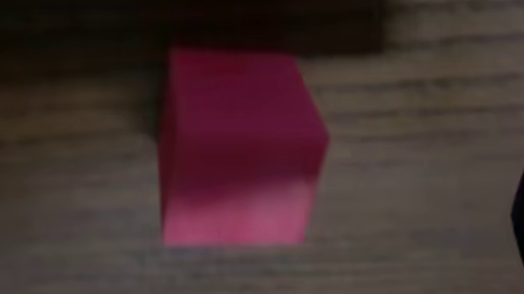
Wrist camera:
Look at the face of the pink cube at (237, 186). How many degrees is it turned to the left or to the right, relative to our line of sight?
To the right by 11°
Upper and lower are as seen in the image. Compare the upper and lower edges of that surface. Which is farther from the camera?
The lower edge
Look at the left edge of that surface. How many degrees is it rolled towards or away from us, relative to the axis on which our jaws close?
Towards us by 12°
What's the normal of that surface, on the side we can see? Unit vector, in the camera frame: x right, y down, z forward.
(0.17, 0.64, -0.75)
